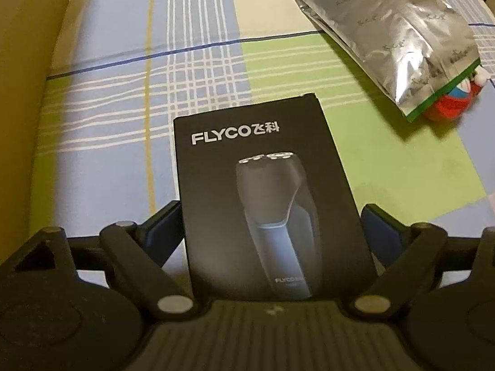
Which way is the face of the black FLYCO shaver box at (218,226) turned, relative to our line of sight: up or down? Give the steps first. Normal (right, down, forward): x=-0.08, y=-0.35, z=-0.93
Result: up
